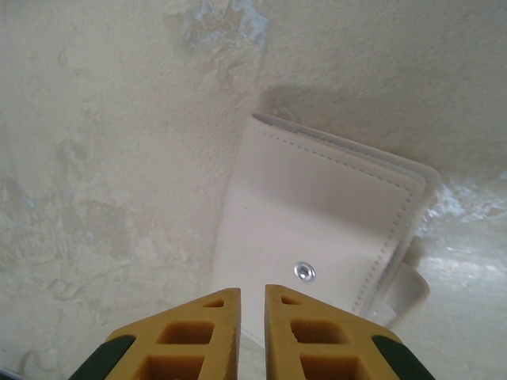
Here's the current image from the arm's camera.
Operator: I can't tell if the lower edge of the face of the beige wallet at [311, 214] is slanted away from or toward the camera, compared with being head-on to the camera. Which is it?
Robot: away from the camera
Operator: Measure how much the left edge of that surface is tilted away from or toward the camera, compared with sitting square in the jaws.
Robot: away from the camera by 29°
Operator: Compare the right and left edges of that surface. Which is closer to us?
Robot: the right edge
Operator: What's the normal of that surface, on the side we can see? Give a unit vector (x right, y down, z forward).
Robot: x=-0.49, y=0.25, z=-0.83
